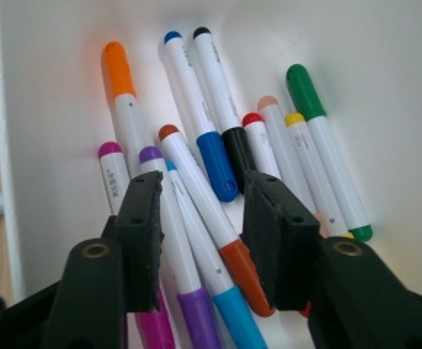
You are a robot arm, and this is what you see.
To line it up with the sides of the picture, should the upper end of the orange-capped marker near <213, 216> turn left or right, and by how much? turn it 29 degrees right
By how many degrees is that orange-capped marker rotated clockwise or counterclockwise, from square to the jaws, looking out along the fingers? 32 degrees counterclockwise
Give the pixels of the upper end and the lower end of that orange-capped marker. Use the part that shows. <164, 126> and <268, 316>
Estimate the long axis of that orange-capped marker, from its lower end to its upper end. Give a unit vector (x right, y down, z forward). (-0.48, -0.85, 0.22)
